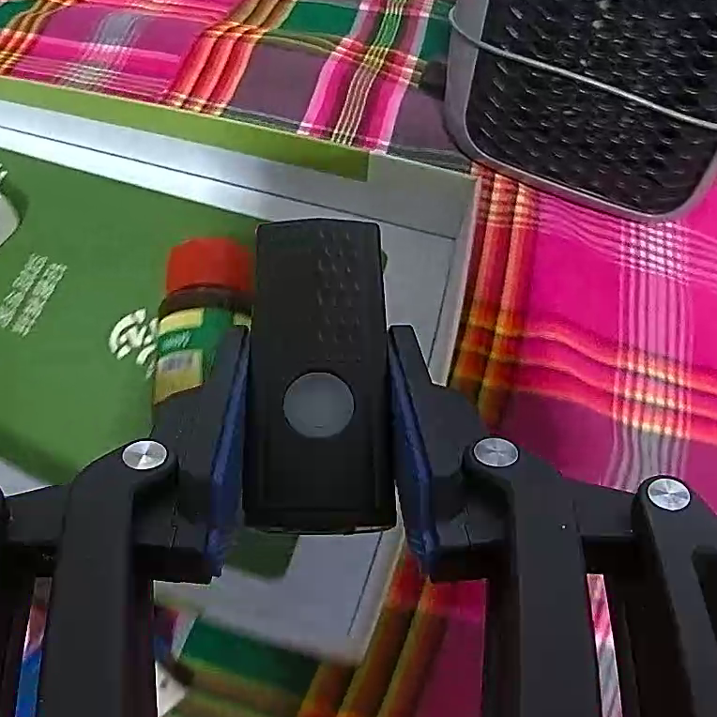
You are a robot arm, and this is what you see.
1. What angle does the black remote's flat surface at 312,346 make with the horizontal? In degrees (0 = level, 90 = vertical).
5°
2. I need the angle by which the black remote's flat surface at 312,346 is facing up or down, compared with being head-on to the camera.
20° up
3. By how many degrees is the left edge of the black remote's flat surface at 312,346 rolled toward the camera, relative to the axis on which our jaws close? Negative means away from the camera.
-3
